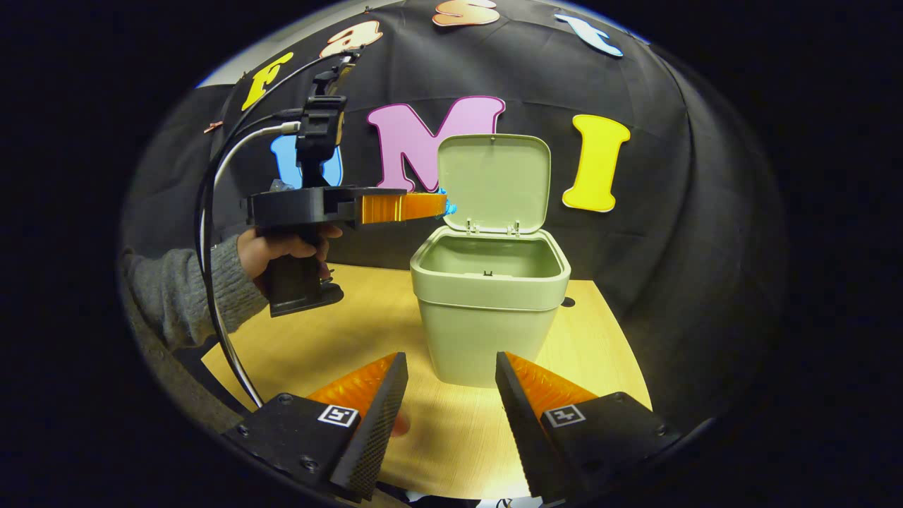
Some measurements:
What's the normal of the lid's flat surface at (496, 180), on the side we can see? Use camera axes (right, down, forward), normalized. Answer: x=-0.20, y=0.48, z=-0.85
